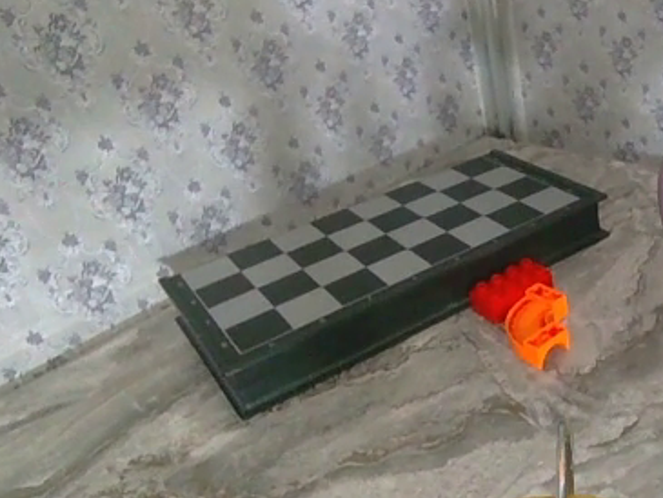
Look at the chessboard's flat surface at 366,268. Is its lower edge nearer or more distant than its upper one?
Nearer.
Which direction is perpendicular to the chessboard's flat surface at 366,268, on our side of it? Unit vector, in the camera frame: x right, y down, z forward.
(-0.24, -0.86, -0.45)
